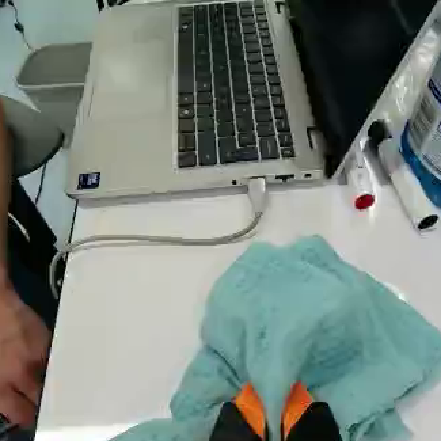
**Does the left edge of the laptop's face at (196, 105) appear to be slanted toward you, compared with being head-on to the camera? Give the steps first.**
Normal (right, down, forward): (-0.13, -0.67, -0.73)
Result: No

